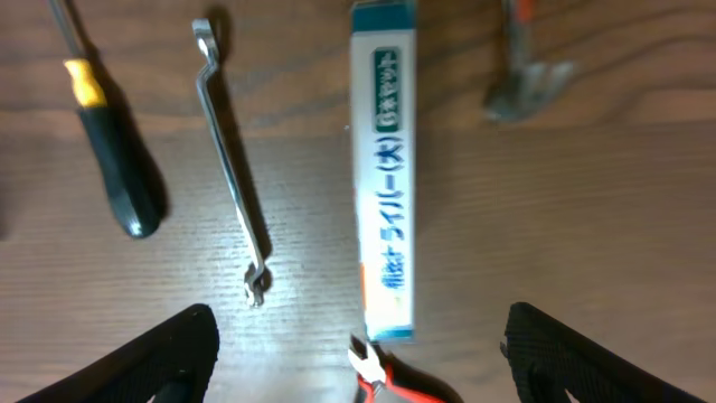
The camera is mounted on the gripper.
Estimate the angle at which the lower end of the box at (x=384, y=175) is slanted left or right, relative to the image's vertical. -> right by 1 degree
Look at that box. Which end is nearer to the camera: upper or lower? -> the upper end
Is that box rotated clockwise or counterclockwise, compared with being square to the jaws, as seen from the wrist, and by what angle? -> counterclockwise by 2 degrees
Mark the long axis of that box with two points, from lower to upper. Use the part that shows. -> (x=386, y=340) and (x=382, y=0)
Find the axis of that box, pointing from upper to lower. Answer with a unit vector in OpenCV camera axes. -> (0.03, 0.95, 0.31)
